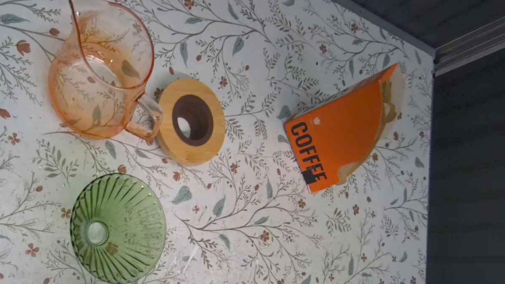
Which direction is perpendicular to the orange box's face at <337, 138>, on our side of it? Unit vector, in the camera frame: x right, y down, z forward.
(-0.52, 0.34, -0.78)
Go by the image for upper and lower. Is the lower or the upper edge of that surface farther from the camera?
lower
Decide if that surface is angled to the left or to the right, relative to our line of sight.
left
